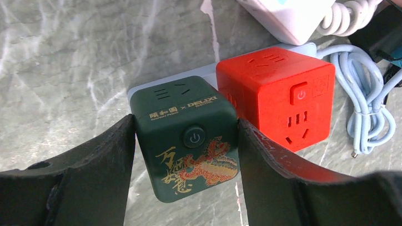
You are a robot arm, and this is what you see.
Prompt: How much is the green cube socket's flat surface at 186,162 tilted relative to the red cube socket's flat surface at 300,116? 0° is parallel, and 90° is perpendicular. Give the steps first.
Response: Normal (right, down, forward): (0.30, 0.41, -0.86)
Other normal: (0.33, 0.41, -0.85)
Result: 2°

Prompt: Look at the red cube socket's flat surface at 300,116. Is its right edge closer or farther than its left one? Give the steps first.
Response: Normal (right, down, forward): (0.33, 0.41, -0.85)
Result: farther

